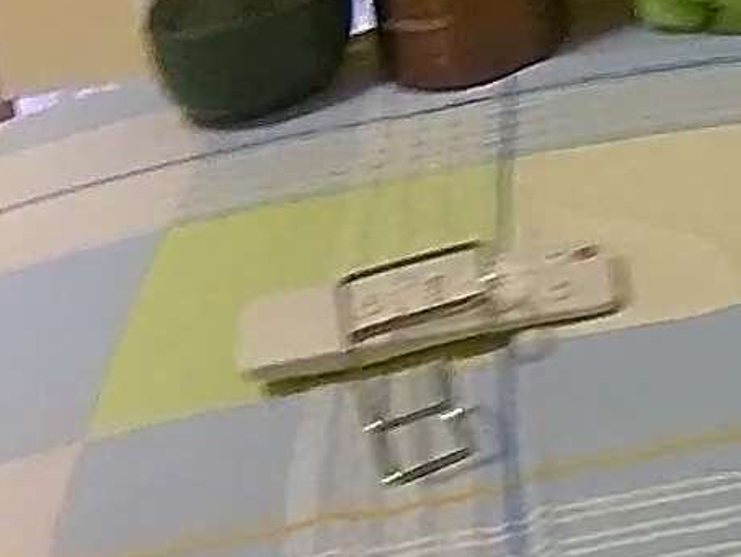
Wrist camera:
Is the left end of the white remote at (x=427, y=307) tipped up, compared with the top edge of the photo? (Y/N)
N
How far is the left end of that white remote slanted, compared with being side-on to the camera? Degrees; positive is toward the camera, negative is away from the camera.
-4
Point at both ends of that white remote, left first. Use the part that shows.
(x=235, y=350) and (x=622, y=271)
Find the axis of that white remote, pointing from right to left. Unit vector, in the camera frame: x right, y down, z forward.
(-0.98, 0.17, 0.12)
